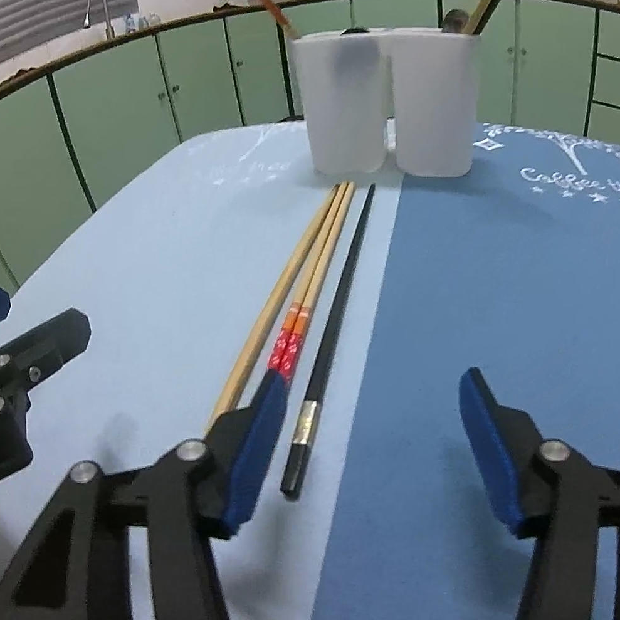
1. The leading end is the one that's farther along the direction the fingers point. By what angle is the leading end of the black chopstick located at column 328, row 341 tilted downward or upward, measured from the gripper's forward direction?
Upward by 25 deg
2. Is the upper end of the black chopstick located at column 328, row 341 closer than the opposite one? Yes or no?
No
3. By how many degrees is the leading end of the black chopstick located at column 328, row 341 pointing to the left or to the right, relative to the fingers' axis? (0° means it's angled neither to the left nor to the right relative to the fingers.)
To the right by 8 deg
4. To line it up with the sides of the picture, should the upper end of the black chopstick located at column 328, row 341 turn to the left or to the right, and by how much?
Turn it to the left by 15 deg
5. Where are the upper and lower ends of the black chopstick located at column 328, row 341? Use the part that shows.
column 373, row 184 and column 288, row 498
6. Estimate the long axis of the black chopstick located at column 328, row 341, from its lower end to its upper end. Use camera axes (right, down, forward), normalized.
x=0.24, y=-0.69, z=0.69
